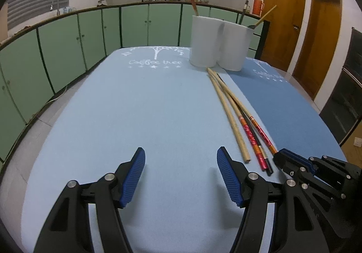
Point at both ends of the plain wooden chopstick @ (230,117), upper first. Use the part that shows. (210,74) and (247,162)
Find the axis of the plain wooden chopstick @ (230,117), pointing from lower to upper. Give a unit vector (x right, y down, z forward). [-0.05, -0.74, 0.67]
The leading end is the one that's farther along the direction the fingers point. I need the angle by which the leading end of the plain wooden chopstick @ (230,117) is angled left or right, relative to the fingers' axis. 3 deg left
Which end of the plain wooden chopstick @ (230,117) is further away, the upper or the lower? Upper
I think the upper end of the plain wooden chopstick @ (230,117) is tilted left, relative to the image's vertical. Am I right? Yes
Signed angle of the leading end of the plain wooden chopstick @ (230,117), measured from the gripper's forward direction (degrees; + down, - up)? -27
